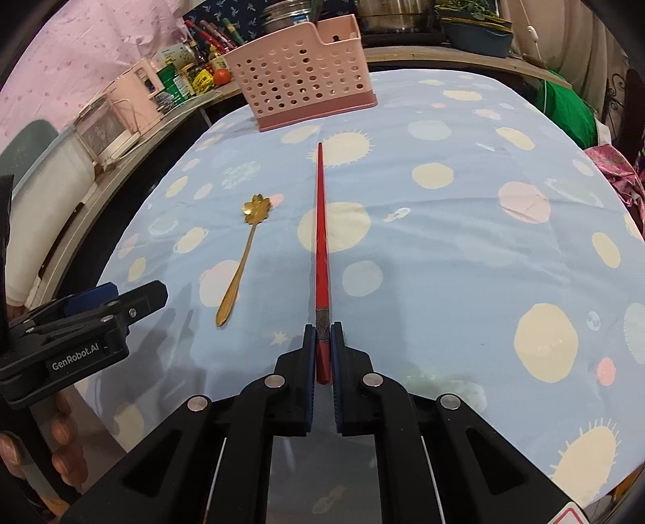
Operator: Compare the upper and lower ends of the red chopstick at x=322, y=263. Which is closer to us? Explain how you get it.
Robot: Ends: upper x=319, y=142; lower x=325, y=384
Axis, lower to upper (right, down, forward): (-0.02, -0.77, 0.64)
Result: the lower end
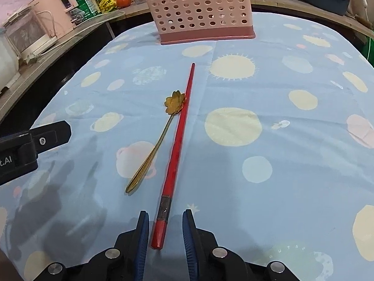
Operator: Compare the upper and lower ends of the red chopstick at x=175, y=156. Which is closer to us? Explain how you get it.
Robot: Ends: upper x=193, y=63; lower x=156, y=249
Axis, lower to upper (right, down, forward): (0.13, -0.77, 0.63)
Result: the lower end
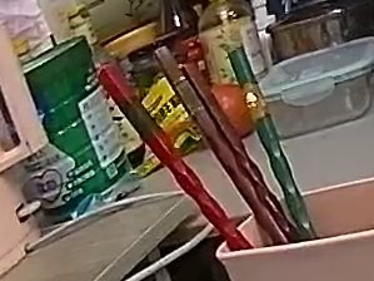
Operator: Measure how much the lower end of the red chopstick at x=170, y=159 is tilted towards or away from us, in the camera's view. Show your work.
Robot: Ends: lower x=245, y=253; upper x=99, y=64
Axis, upper to lower (right, down, forward): (0.63, 0.78, -0.02)
Result: 1 degree towards us
